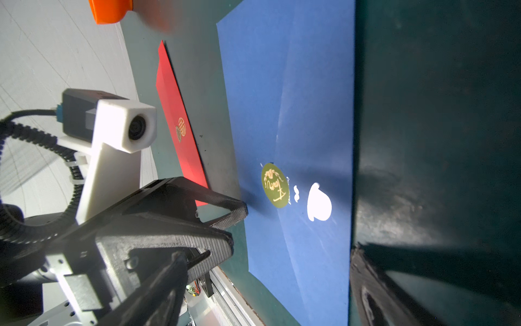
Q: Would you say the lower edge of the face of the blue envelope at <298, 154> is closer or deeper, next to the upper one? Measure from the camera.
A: deeper
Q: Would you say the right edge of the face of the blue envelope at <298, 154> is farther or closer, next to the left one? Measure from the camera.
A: closer
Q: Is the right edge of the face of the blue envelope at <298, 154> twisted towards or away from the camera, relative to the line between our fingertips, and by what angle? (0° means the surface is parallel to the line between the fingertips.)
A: towards by 48°
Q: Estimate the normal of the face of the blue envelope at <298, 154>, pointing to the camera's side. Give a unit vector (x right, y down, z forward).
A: [-0.77, 0.24, -0.60]
